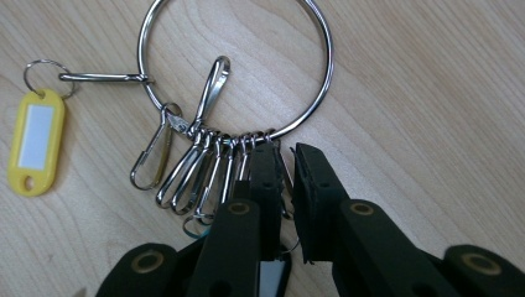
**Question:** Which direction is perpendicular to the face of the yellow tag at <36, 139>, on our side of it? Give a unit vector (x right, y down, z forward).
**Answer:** [-0.01, -0.08, -1.00]

